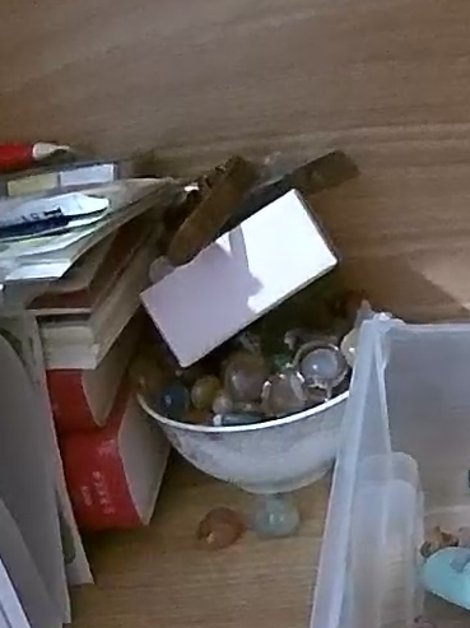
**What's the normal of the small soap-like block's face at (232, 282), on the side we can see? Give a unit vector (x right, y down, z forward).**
(-0.14, 0.13, -0.98)

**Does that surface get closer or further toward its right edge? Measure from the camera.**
Closer.

